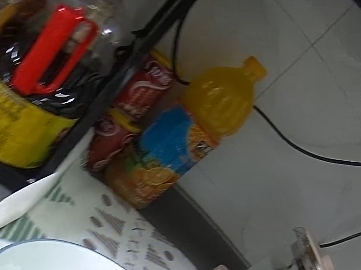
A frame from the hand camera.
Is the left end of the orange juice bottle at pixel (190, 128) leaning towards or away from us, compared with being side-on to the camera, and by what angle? 7° away.
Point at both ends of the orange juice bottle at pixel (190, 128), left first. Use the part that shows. (117, 195) and (259, 62)
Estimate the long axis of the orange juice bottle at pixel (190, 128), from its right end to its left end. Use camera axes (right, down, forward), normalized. (-0.73, 0.67, 0.14)
